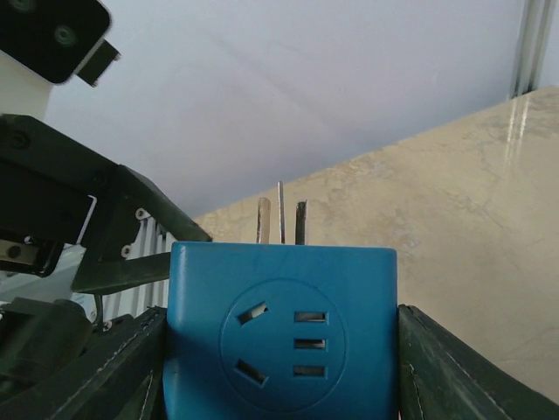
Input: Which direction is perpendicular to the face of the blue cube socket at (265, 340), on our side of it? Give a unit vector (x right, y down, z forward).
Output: (0.04, -0.14, -0.99)
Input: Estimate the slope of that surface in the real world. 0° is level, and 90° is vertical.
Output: 44 degrees.
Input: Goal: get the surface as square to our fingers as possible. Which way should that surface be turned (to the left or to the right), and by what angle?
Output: Turn it 4 degrees to the left.
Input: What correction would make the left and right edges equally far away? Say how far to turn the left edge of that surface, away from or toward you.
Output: 0 degrees.
